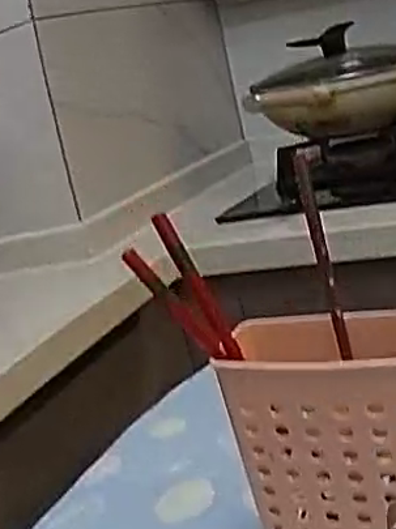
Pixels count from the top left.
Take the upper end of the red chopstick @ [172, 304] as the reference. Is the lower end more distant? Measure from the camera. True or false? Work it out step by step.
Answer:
Ends: lower [220, 358]; upper [125, 249]
Axis, upper to lower (right, down, forward): [0.62, 0.73, 0.29]
Result: true
